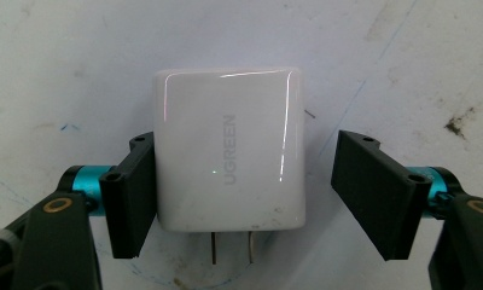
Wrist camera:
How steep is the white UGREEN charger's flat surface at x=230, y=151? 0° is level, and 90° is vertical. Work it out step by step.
Normal (right, down, forward): (0.03, 0.03, -1.00)
Up: (0.06, 0.03, -1.00)
Result: 2 degrees
